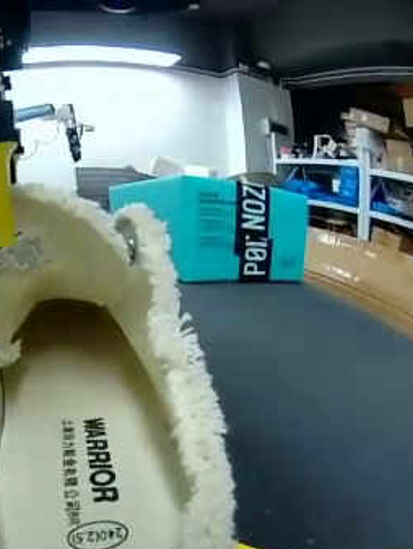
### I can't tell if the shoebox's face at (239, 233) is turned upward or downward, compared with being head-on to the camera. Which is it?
down

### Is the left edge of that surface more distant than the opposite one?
no

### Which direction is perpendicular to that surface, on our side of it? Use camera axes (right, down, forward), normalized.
(0.51, 0.22, -0.83)

